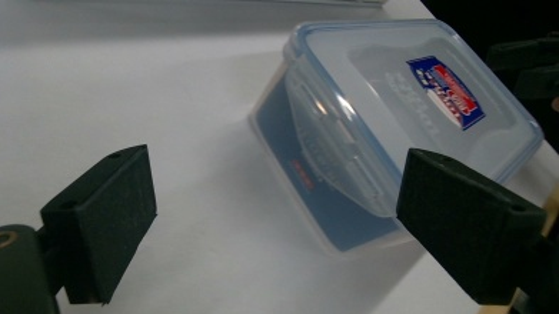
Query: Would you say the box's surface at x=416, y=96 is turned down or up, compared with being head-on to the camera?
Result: Up
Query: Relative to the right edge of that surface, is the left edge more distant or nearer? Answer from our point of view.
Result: Nearer
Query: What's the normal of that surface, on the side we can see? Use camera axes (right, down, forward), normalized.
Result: (0.45, -0.47, -0.75)
